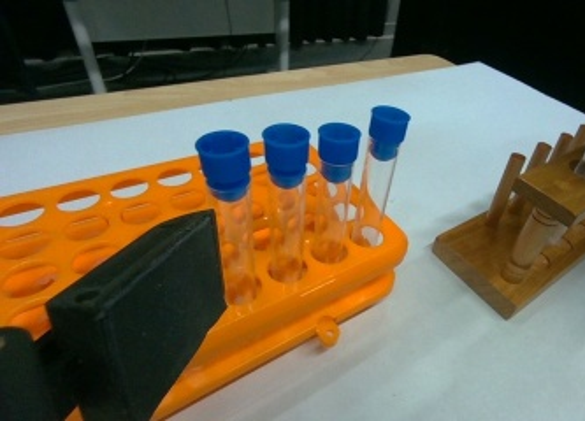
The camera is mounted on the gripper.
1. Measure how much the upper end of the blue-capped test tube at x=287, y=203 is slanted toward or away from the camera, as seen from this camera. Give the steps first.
Ends: upper x=287, y=124; lower x=287, y=281
Axis, lower to upper (right, down, forward): x=0.01, y=-0.74, z=-0.68
Result: Toward the camera by 44°.
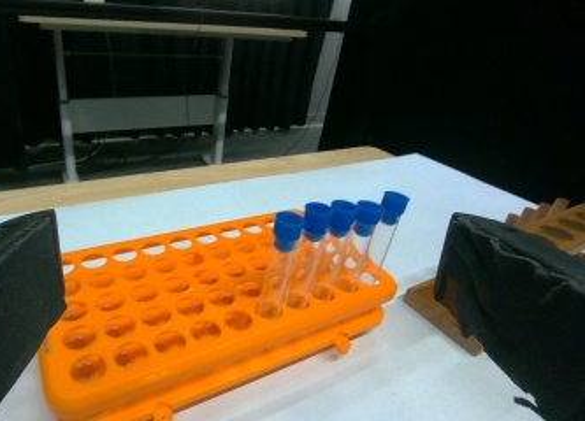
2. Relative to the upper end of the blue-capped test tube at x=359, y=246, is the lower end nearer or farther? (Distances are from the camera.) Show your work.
Ends: lower x=346, y=290; upper x=372, y=201
Axis, upper to lower (right, down, forward): x=-0.14, y=0.85, z=0.50
Result: Farther.
